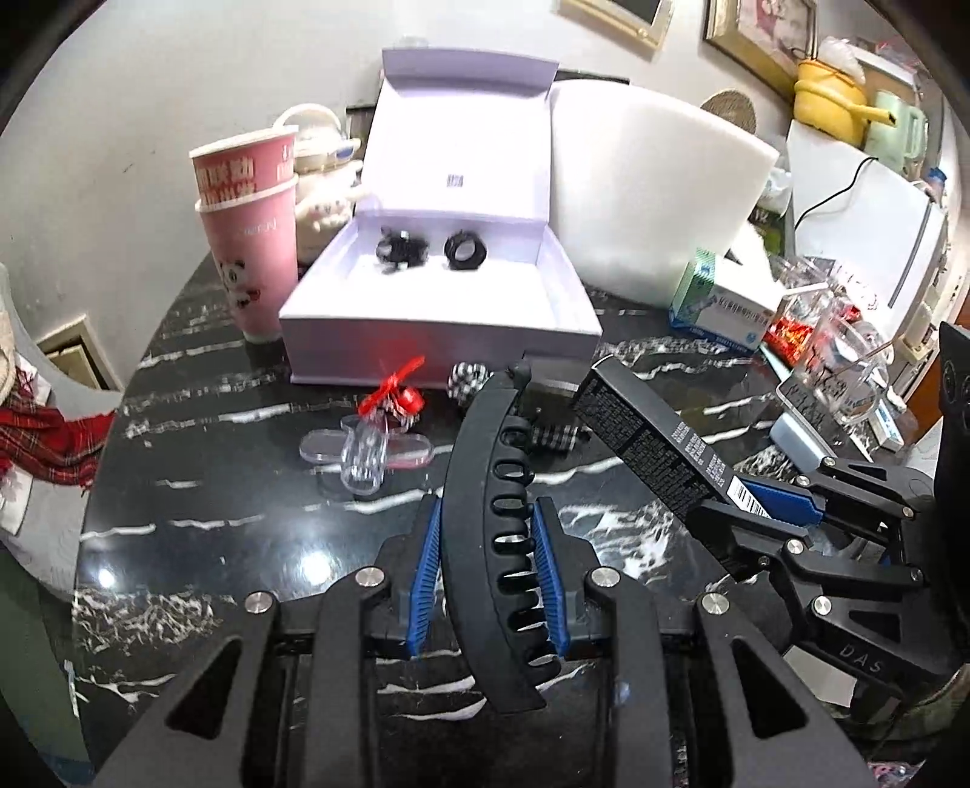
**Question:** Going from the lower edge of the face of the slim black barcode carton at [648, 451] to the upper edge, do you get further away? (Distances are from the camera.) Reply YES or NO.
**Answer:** NO

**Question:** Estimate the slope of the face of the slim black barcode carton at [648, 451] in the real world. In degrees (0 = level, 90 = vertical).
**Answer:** 85 degrees

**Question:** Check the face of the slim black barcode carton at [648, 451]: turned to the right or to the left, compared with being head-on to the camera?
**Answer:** left

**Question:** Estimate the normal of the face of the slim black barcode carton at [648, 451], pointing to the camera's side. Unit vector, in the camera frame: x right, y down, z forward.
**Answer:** [-0.68, 0.38, -0.62]

